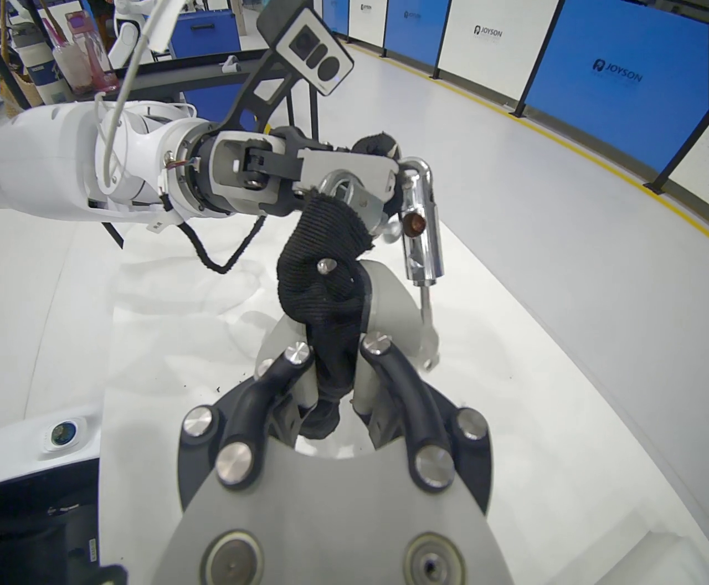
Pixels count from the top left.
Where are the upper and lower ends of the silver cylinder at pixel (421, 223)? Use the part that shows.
(414, 156) and (426, 285)

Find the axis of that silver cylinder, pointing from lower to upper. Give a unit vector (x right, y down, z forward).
[-0.14, -0.95, -0.26]

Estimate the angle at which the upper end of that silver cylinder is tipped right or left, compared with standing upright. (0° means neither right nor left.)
Left by 26°

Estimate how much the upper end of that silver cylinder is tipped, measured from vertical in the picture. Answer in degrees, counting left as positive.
5

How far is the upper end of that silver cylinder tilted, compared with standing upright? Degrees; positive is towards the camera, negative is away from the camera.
-34

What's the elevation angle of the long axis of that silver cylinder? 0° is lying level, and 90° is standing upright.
50°

